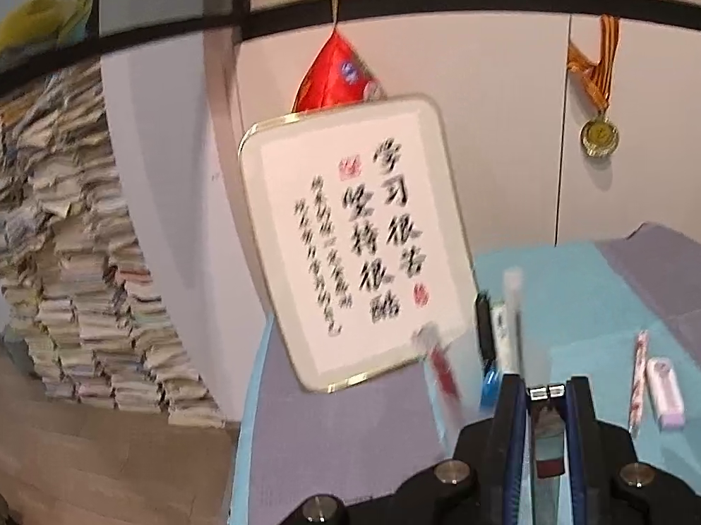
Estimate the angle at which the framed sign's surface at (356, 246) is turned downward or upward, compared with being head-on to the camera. Downward by 1 degree
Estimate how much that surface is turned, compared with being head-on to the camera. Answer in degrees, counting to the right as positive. 7
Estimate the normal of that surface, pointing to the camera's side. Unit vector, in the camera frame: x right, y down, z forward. x=0.11, y=0.04, z=-0.99
